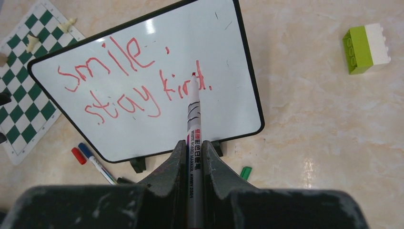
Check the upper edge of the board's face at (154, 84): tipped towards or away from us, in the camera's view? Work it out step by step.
Normal (right, down, forward): x=-0.05, y=0.56, z=-0.82
Result: towards us
